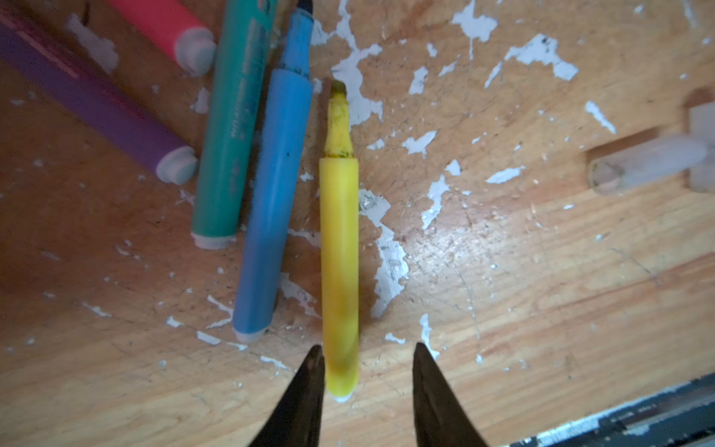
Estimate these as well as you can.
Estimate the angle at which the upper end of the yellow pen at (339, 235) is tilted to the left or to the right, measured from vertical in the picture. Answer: 1° left
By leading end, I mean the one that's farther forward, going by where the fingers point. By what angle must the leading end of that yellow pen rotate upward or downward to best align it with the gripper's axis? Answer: turn it 73° down
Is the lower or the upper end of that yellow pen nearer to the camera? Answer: upper
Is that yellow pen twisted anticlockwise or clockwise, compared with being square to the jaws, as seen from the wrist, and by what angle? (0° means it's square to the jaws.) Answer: 0°
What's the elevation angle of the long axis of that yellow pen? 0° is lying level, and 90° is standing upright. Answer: 2°
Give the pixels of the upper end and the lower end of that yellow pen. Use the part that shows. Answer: (338, 81) and (341, 402)
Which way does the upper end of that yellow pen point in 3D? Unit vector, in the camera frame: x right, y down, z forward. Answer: x=0.00, y=-0.98, z=-0.20
